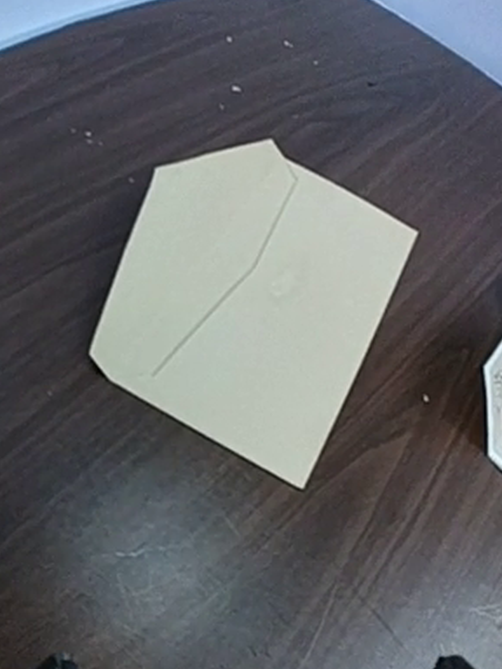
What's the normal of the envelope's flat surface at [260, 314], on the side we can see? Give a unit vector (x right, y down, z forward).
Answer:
(0.24, -0.53, -0.81)
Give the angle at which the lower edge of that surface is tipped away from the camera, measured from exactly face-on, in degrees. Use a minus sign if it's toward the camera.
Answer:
-36
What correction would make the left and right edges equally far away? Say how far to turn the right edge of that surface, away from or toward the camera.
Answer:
Turn it 18° toward the camera.
